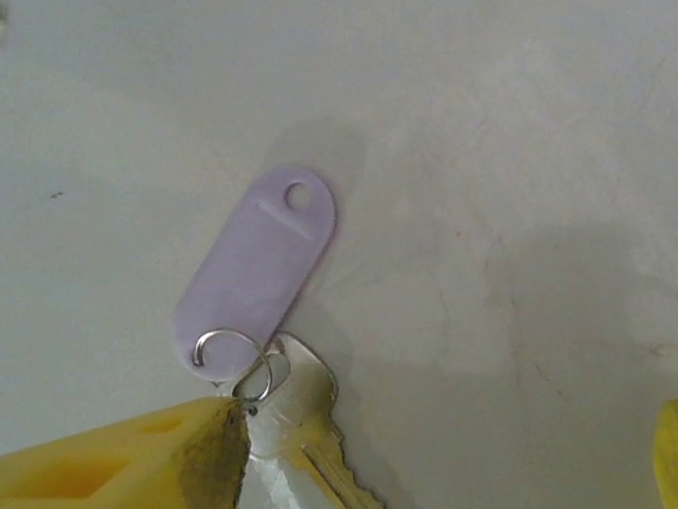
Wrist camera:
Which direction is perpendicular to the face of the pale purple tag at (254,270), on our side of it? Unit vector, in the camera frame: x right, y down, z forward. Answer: [-0.37, -0.04, -0.93]
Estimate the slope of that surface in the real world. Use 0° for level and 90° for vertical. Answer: 0 deg
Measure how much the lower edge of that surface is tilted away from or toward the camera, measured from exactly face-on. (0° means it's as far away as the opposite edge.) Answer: toward the camera by 1 deg
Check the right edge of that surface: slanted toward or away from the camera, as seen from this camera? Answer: toward the camera
